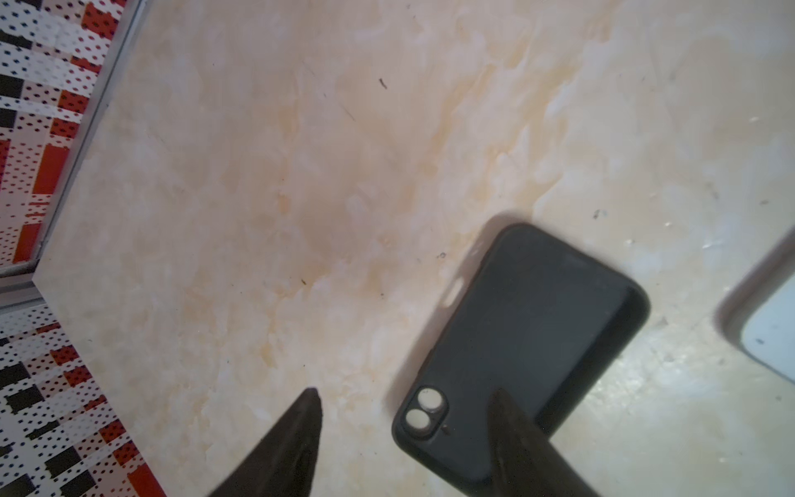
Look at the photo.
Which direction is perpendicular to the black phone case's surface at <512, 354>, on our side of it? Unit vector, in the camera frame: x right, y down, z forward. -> x=-0.27, y=0.27, z=-0.92
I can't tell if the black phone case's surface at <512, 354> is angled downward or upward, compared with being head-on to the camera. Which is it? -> Down.
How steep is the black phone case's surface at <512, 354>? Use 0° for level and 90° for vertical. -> 7 degrees.
